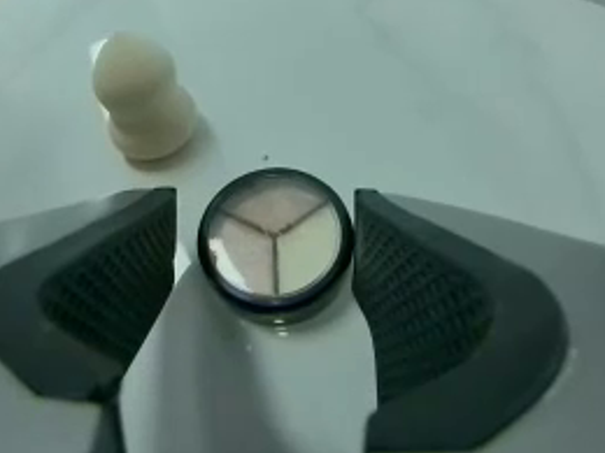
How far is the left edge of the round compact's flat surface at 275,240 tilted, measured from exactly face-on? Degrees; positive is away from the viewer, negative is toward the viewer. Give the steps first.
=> Normal (right, down, forward): [-0.07, -0.38, -0.92]
Result: 8
